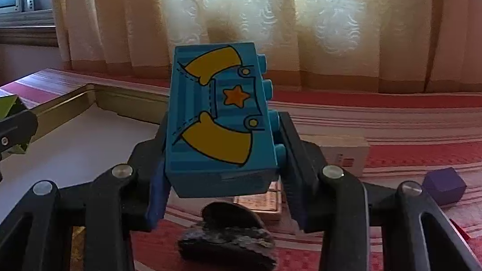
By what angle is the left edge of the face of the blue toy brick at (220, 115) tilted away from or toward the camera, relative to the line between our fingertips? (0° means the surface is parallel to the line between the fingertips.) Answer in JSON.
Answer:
{"direction": "away", "degrees": 2}
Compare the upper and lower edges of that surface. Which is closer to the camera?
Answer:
the lower edge
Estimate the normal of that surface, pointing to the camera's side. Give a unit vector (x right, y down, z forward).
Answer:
x=0.02, y=-0.48, z=-0.88
